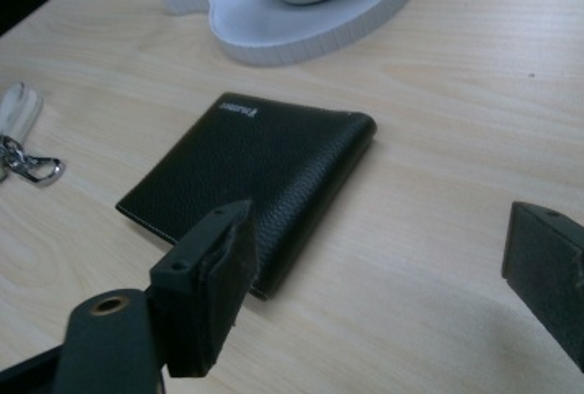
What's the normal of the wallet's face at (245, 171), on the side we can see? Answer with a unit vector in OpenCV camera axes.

(-0.40, -0.53, -0.75)

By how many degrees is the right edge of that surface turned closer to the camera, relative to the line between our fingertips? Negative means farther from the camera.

17

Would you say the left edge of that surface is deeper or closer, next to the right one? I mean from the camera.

deeper

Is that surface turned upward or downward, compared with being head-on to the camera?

up

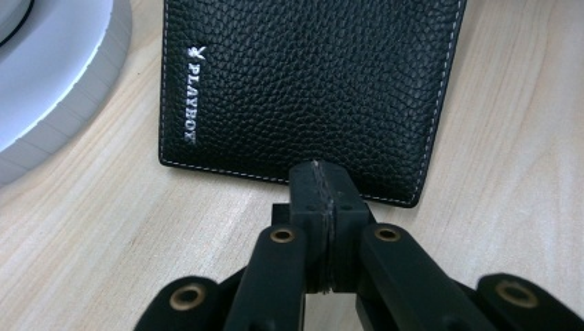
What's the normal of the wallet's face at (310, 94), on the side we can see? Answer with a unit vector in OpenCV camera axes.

(-0.08, 0.15, -0.98)

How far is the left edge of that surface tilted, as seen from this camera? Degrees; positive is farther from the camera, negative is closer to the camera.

1

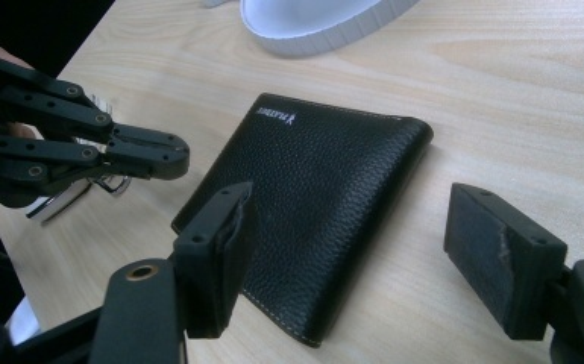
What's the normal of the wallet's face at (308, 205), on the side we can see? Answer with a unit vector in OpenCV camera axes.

(-0.53, -0.42, -0.74)

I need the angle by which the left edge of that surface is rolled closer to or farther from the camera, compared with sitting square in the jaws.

farther by 28°

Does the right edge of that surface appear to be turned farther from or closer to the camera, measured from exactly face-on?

closer

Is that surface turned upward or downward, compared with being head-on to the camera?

up

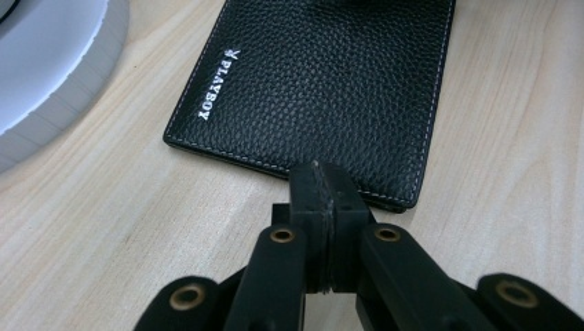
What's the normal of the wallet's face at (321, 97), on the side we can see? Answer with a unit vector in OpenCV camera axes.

(-0.01, -0.31, -0.95)

